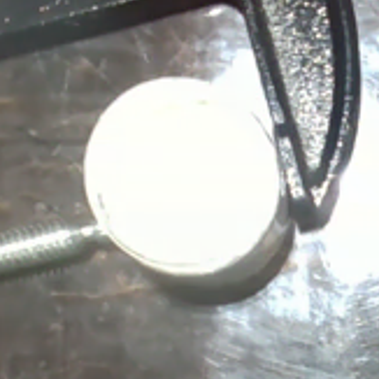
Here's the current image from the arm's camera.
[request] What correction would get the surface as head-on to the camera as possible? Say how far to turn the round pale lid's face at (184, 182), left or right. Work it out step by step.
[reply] Normal (right, down, forward): [-0.09, -0.09, -0.99]
Result: turn it 5 deg right
